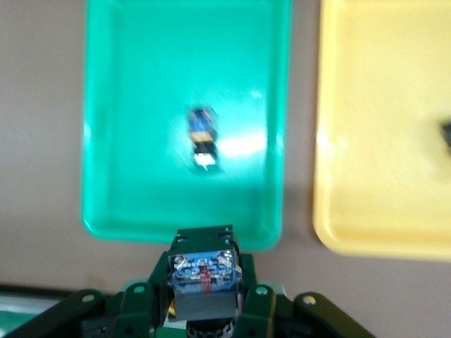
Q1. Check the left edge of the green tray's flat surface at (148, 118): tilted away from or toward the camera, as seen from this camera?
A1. away

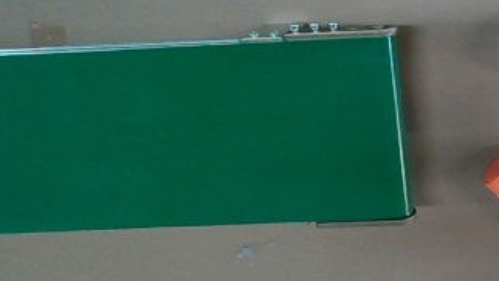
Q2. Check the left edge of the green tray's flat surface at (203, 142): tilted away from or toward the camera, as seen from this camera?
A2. away

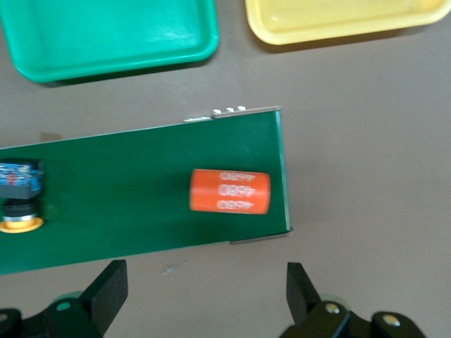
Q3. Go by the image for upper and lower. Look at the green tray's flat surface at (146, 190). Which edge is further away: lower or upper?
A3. lower

